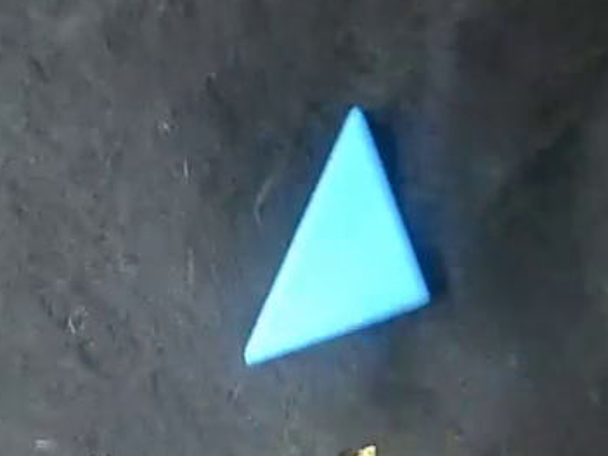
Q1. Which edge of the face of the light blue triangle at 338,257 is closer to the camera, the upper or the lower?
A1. The upper edge.

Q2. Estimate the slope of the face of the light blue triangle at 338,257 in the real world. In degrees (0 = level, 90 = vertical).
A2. 2°.

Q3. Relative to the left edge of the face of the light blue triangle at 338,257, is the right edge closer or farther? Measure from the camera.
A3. Closer.

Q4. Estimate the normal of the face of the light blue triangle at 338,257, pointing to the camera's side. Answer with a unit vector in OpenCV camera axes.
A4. x=-0.23, y=0.14, z=-0.96

